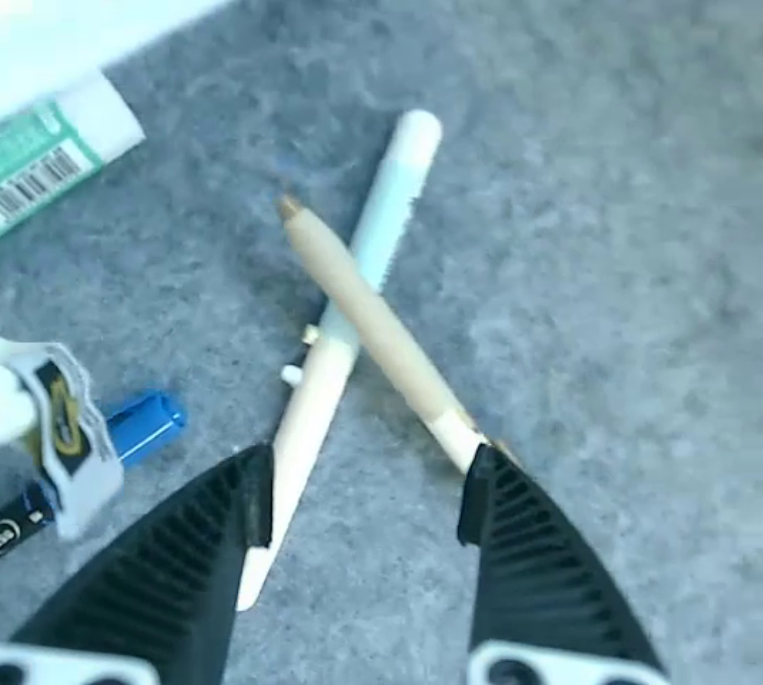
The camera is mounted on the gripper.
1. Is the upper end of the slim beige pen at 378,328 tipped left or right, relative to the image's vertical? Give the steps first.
Ends: upper 281,198; lower 478,461
Result: Left.
